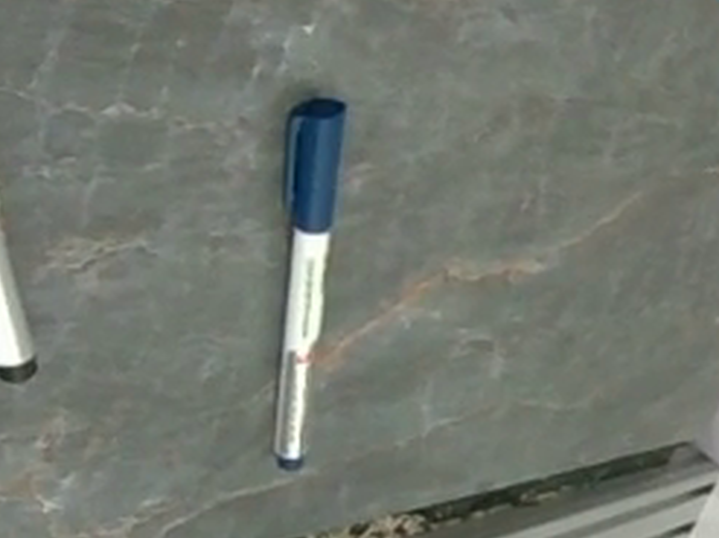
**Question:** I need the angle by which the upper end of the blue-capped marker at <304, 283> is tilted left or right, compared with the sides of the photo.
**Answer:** right by 5 deg

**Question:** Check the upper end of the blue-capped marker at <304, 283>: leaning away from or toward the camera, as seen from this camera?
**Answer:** toward

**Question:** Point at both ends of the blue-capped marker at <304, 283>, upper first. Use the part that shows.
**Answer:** <321, 98> and <287, 469>

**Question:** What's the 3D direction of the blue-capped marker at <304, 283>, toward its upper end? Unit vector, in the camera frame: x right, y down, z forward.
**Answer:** x=0.09, y=-0.79, z=-0.61

